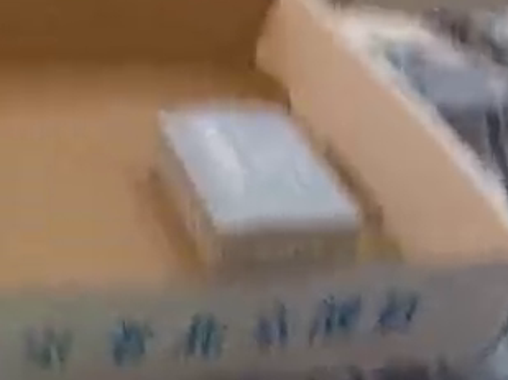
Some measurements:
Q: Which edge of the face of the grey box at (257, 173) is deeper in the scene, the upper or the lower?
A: the upper edge
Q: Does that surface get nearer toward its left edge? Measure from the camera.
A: yes
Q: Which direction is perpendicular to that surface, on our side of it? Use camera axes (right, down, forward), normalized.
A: (0.18, -0.82, -0.55)
